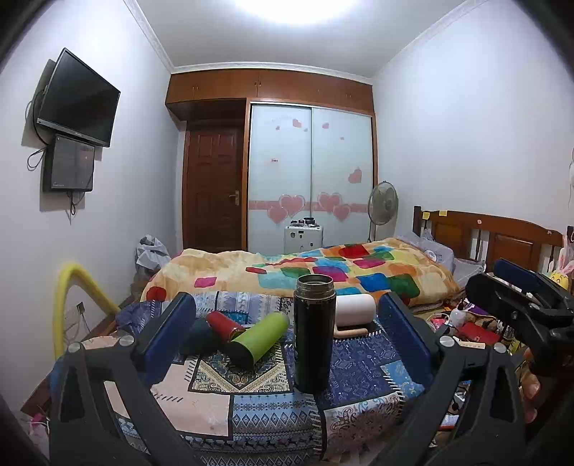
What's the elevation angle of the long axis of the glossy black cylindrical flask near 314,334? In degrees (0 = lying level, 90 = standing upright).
87°
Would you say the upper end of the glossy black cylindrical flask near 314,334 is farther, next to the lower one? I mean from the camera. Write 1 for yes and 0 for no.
0
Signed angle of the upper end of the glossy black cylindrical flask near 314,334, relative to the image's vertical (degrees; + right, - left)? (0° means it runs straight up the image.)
4
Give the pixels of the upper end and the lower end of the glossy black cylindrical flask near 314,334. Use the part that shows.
317,274 and 310,393
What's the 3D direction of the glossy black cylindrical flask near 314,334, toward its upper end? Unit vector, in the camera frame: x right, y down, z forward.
[0.01, -1.00, -0.07]
